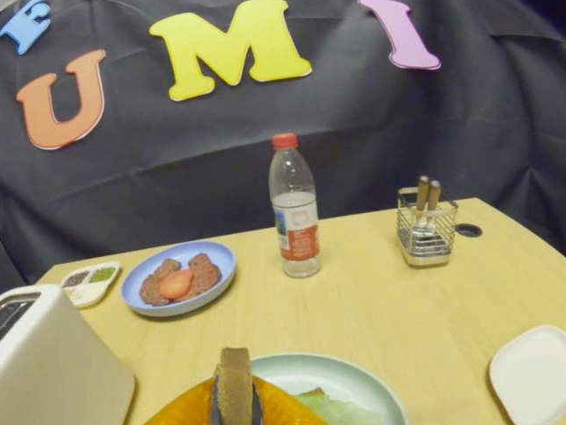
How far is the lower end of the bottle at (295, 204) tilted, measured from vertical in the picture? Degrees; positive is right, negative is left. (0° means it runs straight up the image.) 9
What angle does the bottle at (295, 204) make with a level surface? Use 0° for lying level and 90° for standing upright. 84°
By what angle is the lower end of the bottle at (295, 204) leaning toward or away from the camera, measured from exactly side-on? 14° away
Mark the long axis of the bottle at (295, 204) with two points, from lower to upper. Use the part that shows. (304, 277) and (282, 133)
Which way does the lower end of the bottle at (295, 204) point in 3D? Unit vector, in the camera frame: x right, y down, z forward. (0.13, 0.96, 0.25)
